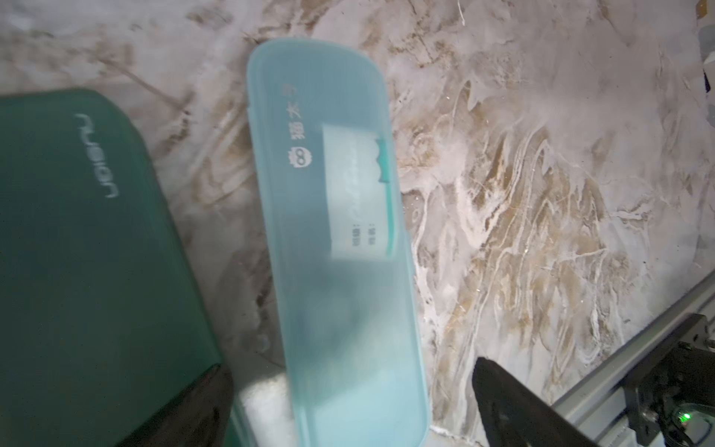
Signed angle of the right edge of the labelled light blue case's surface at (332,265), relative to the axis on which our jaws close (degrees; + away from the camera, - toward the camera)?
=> 24
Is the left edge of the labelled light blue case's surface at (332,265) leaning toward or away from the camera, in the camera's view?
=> Toward the camera.
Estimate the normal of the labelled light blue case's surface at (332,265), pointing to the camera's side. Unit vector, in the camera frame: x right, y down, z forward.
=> x=0.42, y=-0.05, z=-0.91
